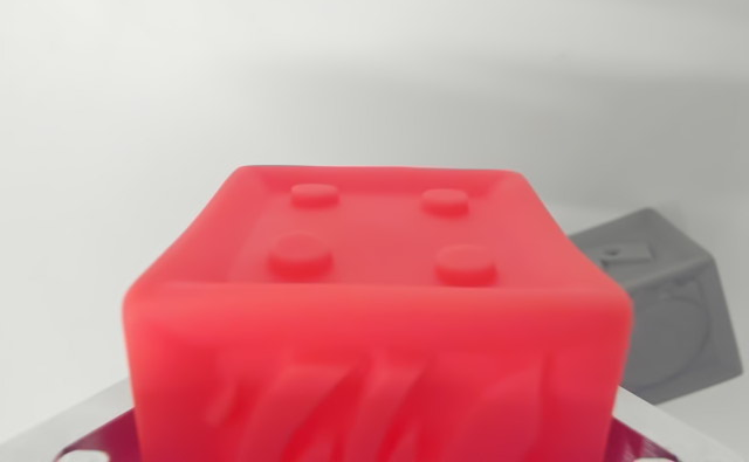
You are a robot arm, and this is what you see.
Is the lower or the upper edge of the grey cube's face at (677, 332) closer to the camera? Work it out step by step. Normal (right, down, forward): [0.07, 0.42, -0.91]
Result: The upper edge.
